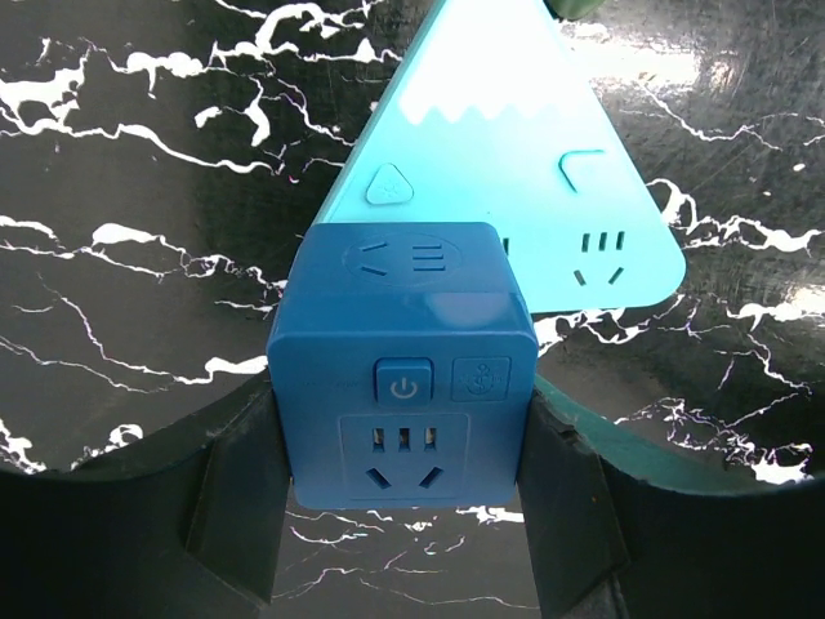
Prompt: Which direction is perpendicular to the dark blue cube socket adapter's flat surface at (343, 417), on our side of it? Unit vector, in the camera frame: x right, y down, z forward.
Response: [0.01, 0.50, -0.87]

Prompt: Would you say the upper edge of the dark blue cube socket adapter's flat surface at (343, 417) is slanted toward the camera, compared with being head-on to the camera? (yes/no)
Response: Yes.

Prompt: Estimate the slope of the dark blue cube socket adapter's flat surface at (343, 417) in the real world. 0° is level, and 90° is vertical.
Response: 11 degrees.

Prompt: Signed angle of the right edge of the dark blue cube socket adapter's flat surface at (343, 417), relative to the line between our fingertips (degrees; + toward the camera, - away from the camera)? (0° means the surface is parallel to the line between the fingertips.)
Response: -1

